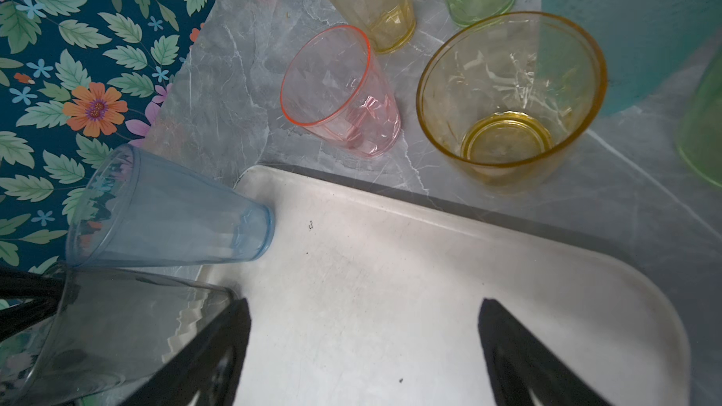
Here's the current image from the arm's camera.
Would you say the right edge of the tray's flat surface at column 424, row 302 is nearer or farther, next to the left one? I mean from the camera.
Nearer

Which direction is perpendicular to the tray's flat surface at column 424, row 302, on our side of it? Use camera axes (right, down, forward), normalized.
(-0.48, -0.24, -0.85)

